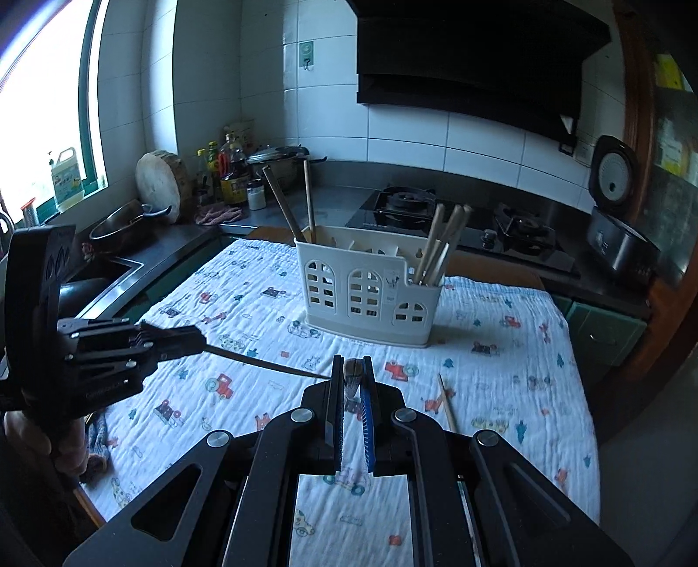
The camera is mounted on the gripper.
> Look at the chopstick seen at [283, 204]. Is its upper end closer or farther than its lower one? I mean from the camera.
Closer
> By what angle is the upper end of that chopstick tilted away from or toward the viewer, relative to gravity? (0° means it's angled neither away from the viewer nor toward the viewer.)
Away from the viewer by 6 degrees
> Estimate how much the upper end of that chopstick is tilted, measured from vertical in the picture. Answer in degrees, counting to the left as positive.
26
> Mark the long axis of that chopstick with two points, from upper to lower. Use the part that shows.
[264, 165] and [302, 242]
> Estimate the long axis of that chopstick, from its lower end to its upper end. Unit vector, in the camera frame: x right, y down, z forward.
[-0.35, -0.78, -0.51]
